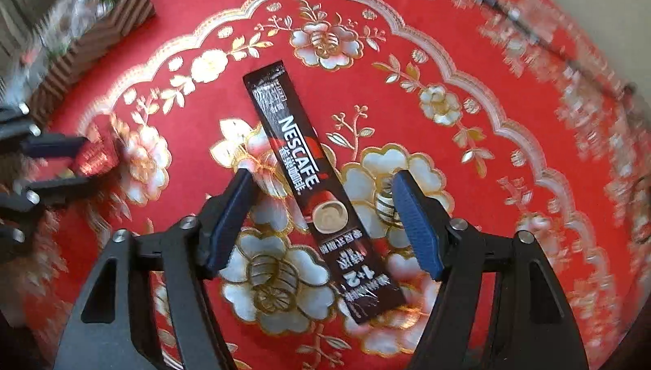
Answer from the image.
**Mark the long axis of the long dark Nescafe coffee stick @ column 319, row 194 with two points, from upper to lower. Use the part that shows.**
column 262, row 66 and column 382, row 315

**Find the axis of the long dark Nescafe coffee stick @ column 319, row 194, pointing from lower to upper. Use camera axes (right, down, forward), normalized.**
x=-0.43, y=-0.89, z=0.16

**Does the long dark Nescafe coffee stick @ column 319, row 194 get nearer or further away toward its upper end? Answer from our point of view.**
further away

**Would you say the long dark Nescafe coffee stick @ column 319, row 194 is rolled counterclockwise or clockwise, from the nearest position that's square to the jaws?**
counterclockwise

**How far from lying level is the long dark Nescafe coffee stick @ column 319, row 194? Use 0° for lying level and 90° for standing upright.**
1 degree

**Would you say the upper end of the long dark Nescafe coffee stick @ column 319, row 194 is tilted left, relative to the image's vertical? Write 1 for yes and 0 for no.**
1

